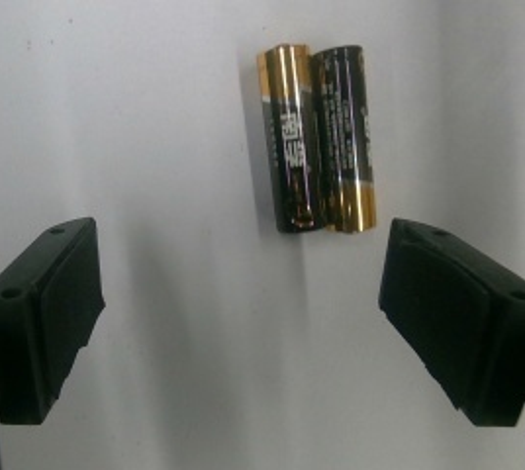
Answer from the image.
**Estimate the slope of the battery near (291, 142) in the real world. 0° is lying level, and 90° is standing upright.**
2°.

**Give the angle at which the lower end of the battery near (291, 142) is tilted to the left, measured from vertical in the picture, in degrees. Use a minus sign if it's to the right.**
-4

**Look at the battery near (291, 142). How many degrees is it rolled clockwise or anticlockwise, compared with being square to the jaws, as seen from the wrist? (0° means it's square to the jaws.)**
Anticlockwise by 6°.

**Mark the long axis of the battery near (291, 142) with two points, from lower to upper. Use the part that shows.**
(298, 232) and (284, 45)

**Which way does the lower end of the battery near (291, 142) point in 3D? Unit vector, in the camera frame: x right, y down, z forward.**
[0.08, 0.99, 0.15]

